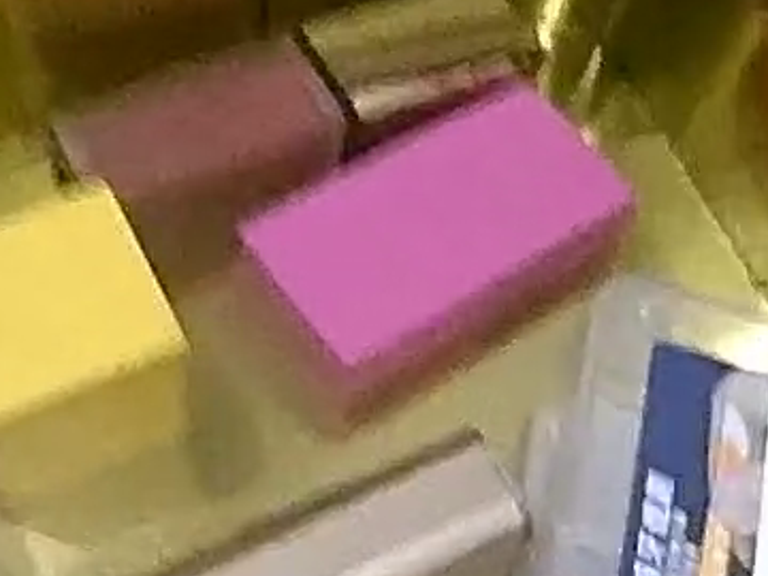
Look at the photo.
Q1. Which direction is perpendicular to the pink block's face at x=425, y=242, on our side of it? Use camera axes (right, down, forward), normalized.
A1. (0.10, -0.52, -0.85)

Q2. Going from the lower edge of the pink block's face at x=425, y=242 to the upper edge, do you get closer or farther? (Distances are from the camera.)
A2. farther

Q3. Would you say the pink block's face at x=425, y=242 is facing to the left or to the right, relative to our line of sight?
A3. right

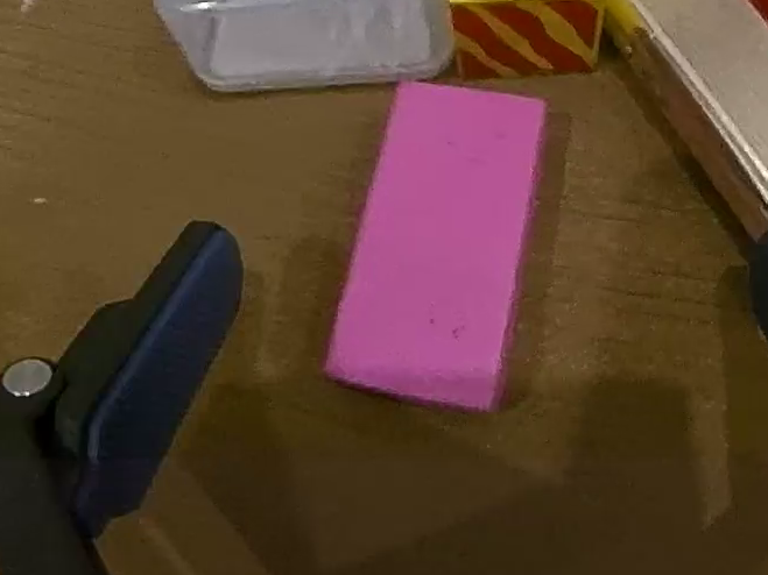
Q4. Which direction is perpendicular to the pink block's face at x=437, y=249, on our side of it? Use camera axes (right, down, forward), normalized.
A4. (-0.18, -0.21, -0.96)

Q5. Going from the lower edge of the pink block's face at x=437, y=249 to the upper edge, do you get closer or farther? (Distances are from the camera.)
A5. farther

